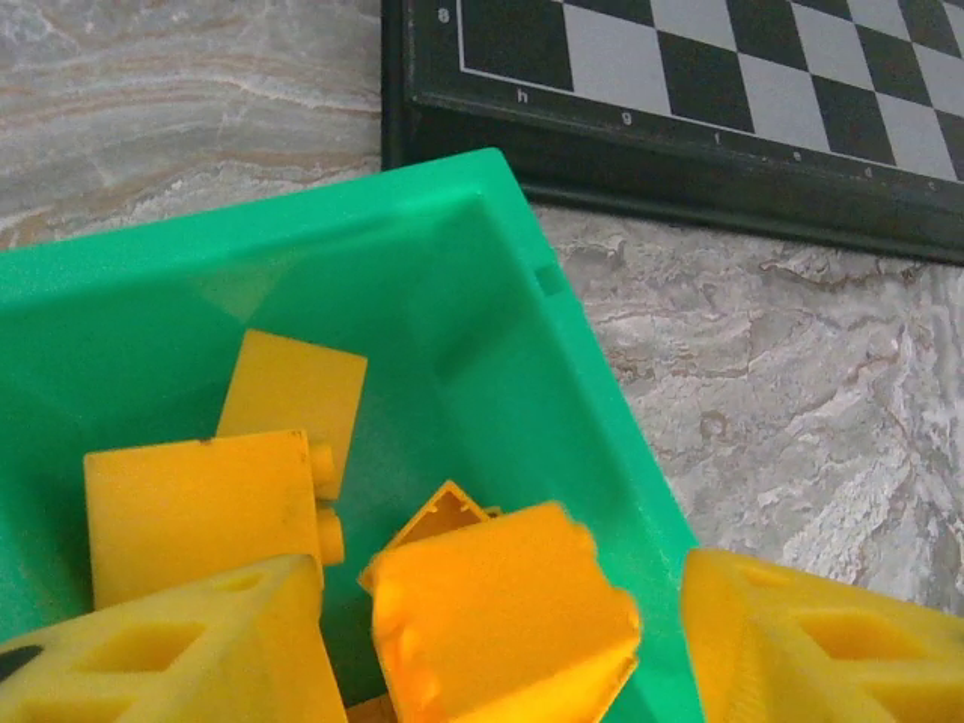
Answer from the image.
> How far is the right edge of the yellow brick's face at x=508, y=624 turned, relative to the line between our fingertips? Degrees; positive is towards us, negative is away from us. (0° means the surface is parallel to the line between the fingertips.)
-2
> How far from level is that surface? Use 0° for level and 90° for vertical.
31 degrees.
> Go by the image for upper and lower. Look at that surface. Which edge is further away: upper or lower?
Upper.
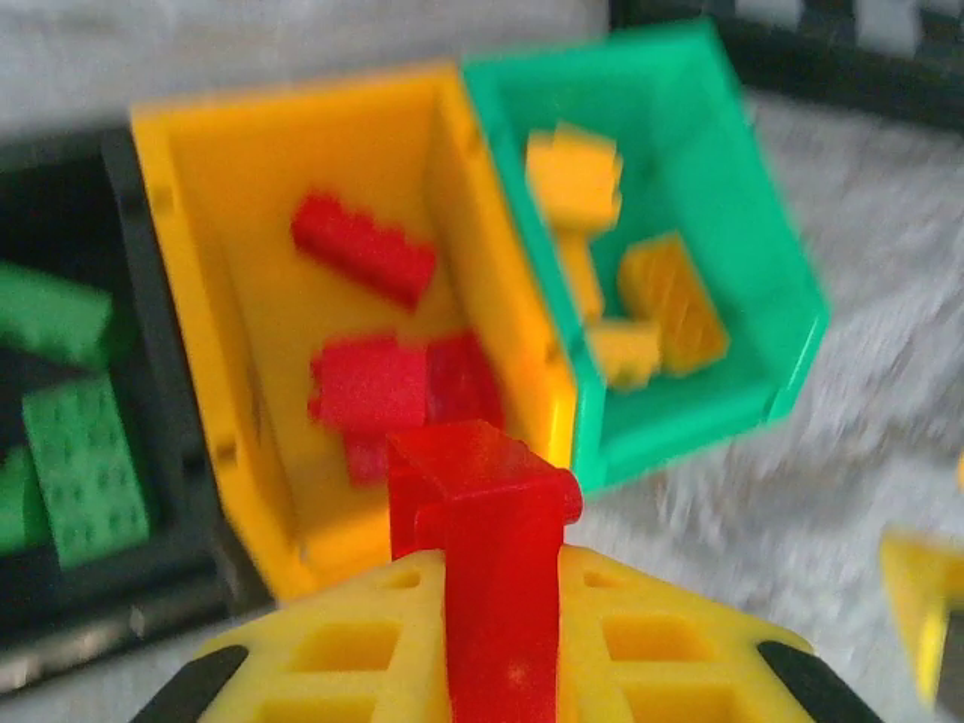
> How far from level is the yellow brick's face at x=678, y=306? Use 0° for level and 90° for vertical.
3 degrees.
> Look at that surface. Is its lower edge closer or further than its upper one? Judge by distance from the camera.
Closer.
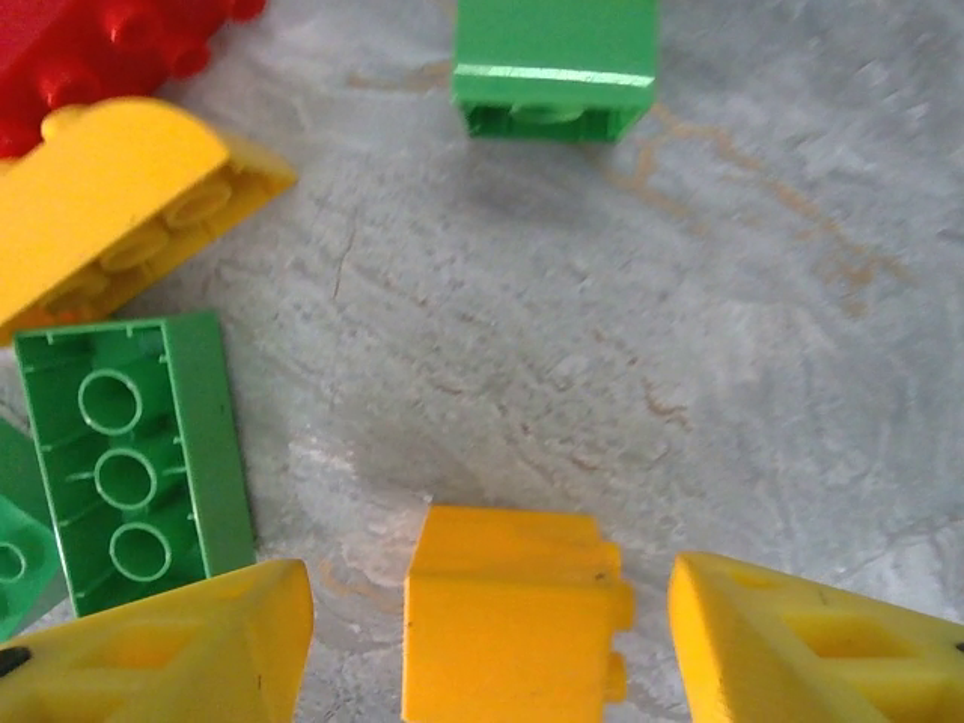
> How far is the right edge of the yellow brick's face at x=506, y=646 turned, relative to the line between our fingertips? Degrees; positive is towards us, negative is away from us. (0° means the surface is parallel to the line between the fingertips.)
3
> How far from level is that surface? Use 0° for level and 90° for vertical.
2 degrees.
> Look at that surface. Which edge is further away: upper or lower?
Lower.
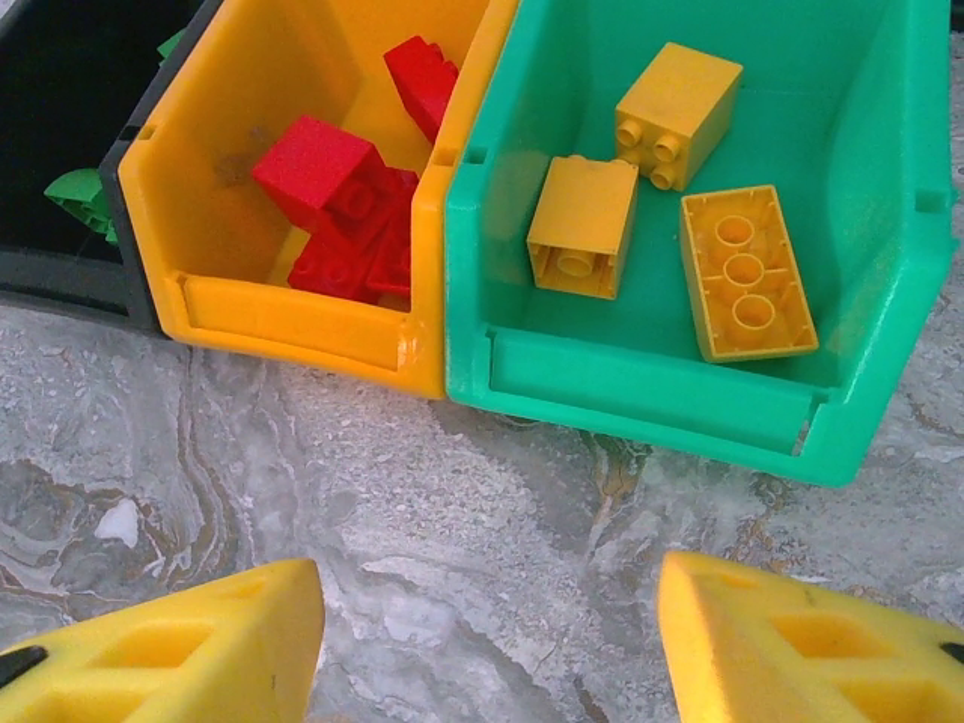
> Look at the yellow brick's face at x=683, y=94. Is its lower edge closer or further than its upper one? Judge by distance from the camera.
Closer.
